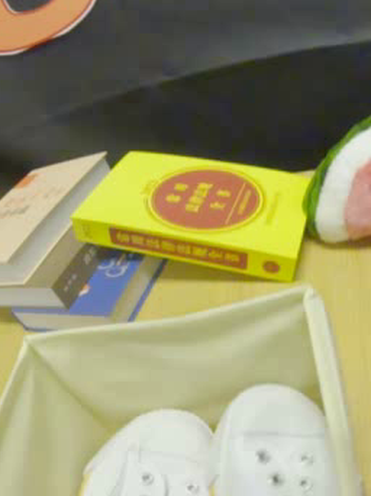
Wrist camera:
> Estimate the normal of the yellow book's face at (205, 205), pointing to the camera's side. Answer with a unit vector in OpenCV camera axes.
(-0.03, -0.71, -0.71)
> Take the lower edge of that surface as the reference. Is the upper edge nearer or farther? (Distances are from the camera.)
Farther.
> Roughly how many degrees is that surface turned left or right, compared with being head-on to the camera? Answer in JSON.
{"direction": "none", "degrees": 0}
